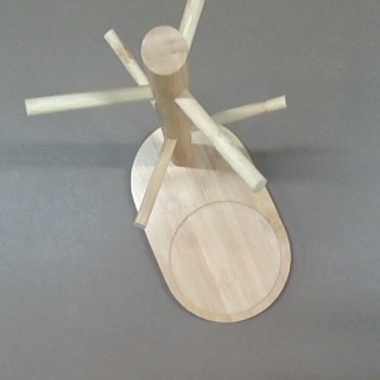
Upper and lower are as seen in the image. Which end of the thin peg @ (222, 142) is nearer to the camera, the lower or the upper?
Lower.

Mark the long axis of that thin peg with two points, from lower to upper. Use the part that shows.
(262, 188) and (179, 94)

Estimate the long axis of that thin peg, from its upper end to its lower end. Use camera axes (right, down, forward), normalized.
[0.59, 0.69, -0.42]

